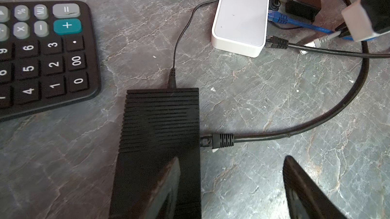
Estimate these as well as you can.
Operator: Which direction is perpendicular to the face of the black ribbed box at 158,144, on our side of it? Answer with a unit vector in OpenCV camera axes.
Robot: x=0.00, y=-0.21, z=-0.98
